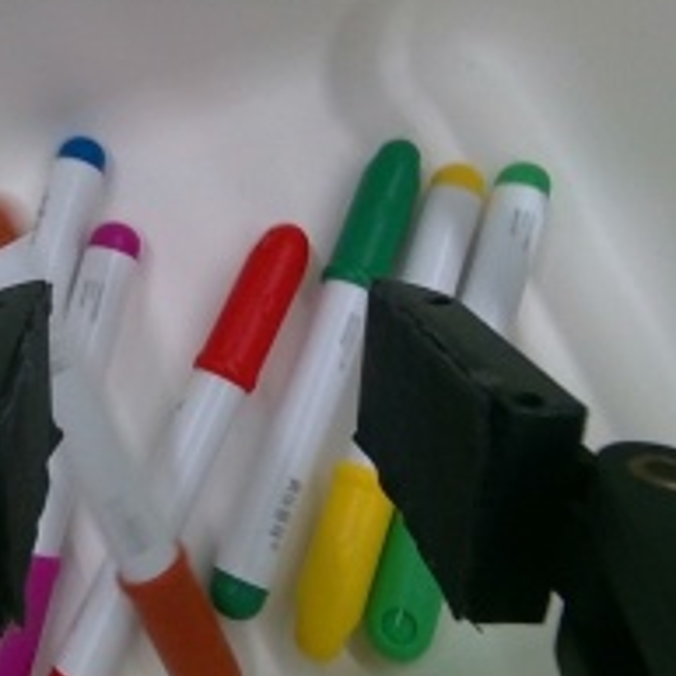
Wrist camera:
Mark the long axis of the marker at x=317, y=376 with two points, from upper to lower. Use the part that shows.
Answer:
x=405, y=142 and x=227, y=615
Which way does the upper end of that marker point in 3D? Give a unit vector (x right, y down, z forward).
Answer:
x=0.34, y=-0.91, z=0.23
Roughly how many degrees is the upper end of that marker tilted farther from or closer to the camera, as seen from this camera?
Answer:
11 degrees farther
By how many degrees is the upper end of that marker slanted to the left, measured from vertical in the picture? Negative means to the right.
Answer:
-21
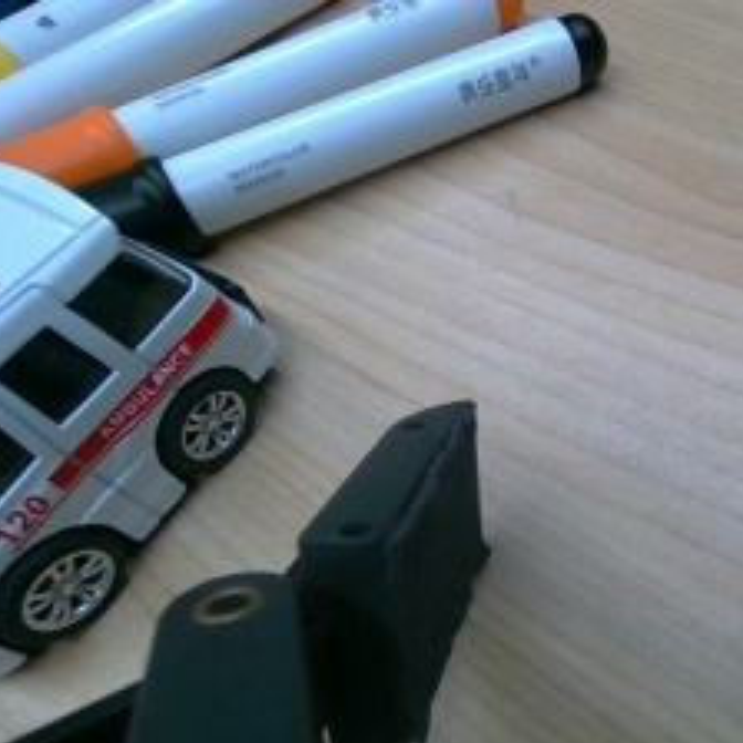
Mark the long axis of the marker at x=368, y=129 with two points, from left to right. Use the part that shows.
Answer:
x=105, y=231 and x=604, y=39
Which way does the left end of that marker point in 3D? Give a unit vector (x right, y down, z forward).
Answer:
x=-0.89, y=0.46, z=-0.02
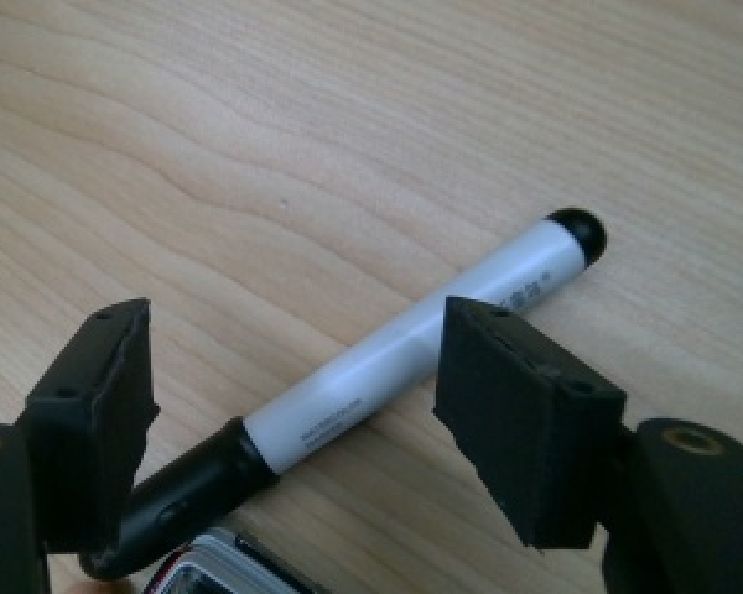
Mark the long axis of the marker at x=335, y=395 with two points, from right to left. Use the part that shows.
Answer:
x=589, y=211 and x=86, y=573
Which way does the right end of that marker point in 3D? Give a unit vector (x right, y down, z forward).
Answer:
x=0.79, y=-0.58, z=0.22
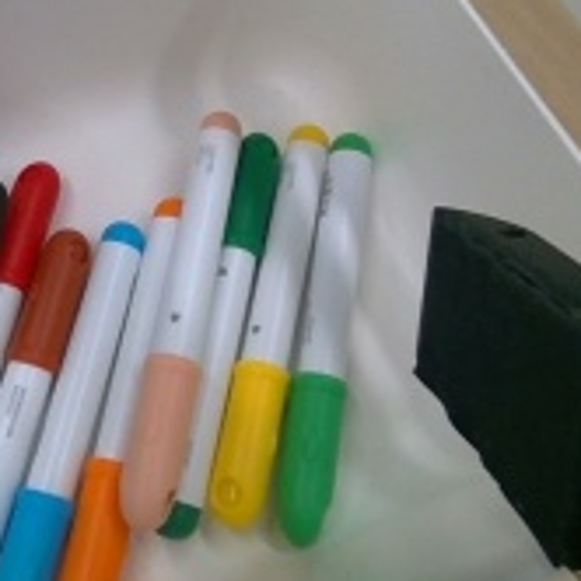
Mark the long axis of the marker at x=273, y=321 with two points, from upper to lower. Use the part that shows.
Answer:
x=312, y=127 and x=231, y=525
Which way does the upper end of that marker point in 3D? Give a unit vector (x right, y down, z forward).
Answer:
x=0.18, y=-0.90, z=0.39
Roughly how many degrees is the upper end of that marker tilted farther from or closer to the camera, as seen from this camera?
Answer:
22 degrees farther
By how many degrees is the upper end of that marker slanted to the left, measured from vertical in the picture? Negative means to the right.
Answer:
-12
